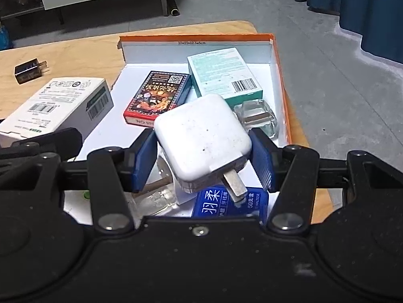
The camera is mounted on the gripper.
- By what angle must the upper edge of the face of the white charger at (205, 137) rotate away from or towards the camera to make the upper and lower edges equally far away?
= Turn it 27 degrees towards the camera
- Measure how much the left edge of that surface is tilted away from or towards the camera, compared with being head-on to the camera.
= 1 degree away from the camera
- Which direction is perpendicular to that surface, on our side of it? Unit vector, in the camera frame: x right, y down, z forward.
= (-0.02, -0.41, -0.91)
